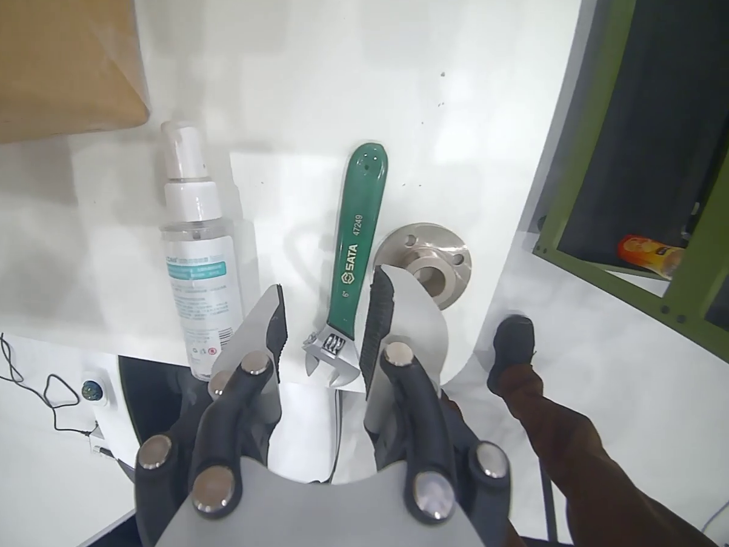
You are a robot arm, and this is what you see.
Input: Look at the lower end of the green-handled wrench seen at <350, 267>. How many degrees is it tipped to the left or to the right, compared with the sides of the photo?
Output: 10 degrees left
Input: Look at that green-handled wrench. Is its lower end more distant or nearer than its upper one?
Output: more distant
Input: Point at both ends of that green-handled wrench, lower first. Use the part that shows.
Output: <328, 384> and <372, 142>
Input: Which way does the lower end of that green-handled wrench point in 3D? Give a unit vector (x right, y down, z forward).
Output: (-0.19, 0.92, 0.33)
